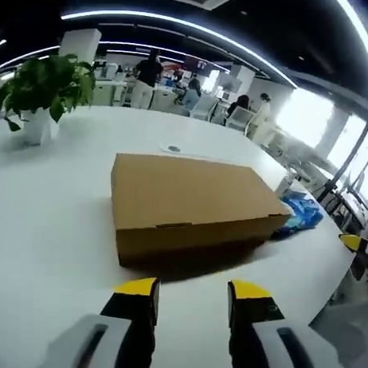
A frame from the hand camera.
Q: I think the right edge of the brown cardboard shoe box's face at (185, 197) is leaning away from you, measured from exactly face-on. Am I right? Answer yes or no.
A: yes
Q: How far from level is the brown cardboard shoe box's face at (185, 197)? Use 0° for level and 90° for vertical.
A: 2 degrees
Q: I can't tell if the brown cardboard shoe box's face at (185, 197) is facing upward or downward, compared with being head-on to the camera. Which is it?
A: upward
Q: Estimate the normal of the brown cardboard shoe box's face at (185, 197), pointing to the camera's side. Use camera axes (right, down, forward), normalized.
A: [0.26, -0.78, -0.58]
